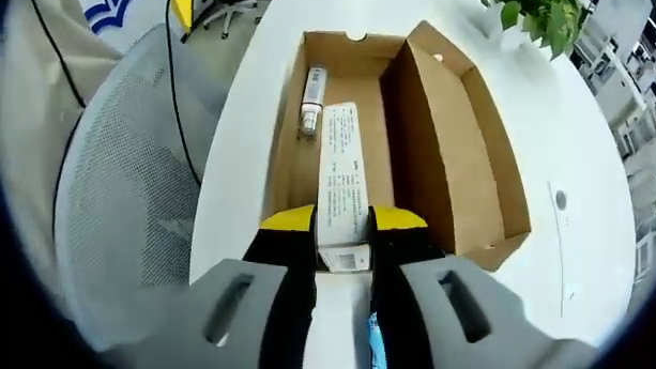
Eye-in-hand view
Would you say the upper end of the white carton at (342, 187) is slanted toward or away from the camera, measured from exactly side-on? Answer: away
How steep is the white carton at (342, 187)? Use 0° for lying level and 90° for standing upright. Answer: 12°
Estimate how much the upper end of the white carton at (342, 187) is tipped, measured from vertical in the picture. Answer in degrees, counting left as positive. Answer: -1
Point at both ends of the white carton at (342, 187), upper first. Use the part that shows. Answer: (343, 103) and (341, 271)
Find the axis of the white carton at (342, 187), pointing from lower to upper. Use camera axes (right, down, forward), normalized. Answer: x=0.05, y=-0.87, z=0.50
